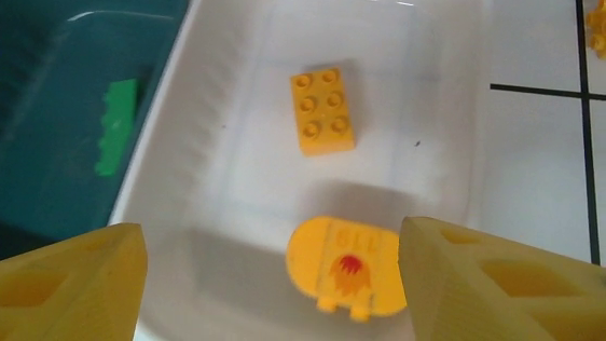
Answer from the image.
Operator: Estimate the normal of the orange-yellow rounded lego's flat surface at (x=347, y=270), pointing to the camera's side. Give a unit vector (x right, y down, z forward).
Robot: [-0.17, -0.23, -0.96]
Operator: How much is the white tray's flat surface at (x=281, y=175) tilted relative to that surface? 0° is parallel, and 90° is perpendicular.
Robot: 2 deg
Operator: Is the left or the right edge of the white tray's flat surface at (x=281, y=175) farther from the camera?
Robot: Left
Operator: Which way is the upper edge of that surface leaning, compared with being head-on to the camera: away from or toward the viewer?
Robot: Away
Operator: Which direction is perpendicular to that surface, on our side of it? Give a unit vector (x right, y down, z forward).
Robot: [-0.15, -0.23, -0.96]
